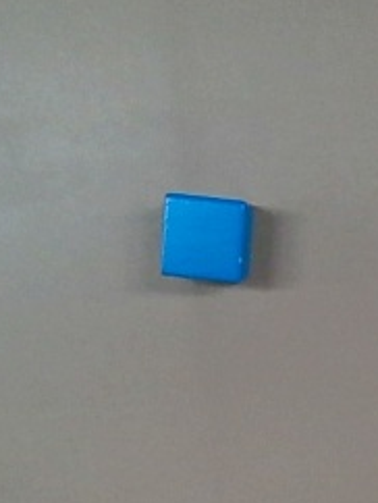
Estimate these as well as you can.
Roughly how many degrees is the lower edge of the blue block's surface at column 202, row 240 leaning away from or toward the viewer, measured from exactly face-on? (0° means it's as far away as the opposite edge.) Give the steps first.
Normal (right, down, forward): x=-0.21, y=-0.03, z=-0.98
Result: 3 degrees toward the viewer
